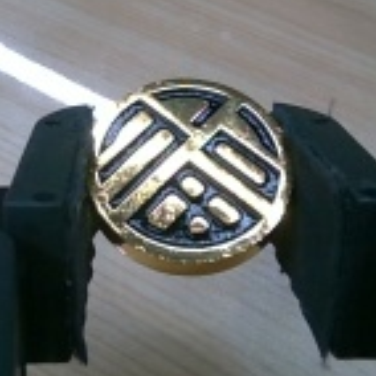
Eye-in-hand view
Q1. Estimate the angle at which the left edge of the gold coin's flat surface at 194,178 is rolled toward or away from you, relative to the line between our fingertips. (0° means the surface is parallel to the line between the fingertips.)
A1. 6 degrees away from me

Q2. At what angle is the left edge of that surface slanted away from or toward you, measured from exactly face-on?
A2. 0 degrees

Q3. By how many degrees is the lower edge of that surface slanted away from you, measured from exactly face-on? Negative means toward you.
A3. -24

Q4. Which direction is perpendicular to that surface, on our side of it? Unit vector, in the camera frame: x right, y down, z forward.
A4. [-0.01, -0.40, -0.92]

